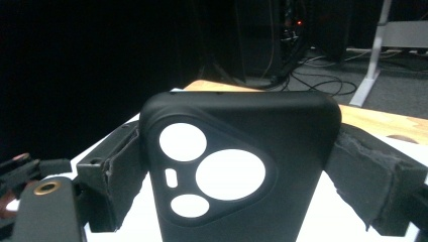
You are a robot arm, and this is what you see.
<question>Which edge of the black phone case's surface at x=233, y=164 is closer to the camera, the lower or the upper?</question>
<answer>the upper edge</answer>
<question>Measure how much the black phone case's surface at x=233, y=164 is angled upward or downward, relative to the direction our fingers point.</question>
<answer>downward by 5 degrees</answer>
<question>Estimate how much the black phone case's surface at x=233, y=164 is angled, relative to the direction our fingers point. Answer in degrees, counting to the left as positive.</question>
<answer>-1</answer>
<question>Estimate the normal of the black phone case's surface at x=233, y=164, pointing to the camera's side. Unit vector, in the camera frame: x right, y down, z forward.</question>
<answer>[0.02, 0.40, -0.92]</answer>
